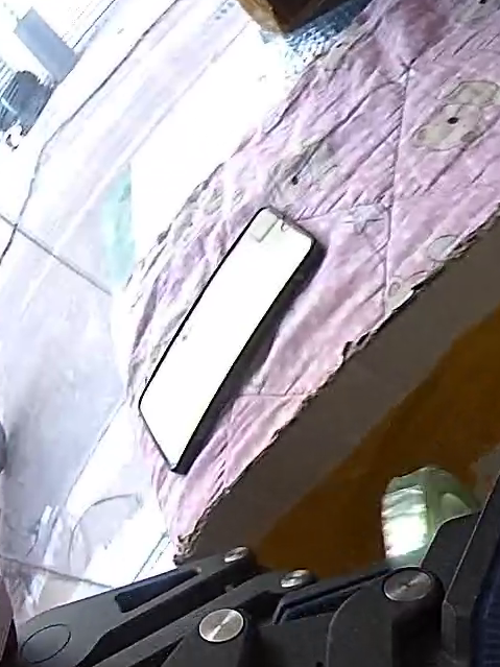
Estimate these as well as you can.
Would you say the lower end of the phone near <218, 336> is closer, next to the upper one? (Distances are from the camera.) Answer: No
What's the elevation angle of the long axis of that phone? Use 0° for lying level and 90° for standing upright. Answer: 0 degrees
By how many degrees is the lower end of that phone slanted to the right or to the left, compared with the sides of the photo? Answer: 31 degrees to the left
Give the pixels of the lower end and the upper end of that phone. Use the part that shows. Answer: <153, 457> and <294, 220>
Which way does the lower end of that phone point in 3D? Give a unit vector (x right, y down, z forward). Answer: x=-0.55, y=0.82, z=0.12
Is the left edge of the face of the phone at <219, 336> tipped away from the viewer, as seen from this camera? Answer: Yes
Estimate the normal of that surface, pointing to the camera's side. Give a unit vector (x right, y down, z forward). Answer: x=-0.72, y=-0.41, z=-0.56
